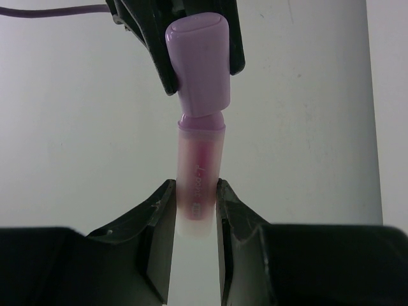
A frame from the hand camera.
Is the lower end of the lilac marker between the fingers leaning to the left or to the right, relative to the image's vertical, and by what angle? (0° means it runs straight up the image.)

3° to the left.

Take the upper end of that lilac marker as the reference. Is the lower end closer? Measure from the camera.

No.

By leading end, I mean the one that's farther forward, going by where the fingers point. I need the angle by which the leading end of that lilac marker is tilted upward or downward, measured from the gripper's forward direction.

71° upward.

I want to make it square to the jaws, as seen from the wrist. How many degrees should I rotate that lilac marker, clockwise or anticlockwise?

Turn it 4° anticlockwise.

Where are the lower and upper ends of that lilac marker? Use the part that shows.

(194, 236) and (206, 12)

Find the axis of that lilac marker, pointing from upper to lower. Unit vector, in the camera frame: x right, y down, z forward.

x=-0.06, y=0.85, z=0.52

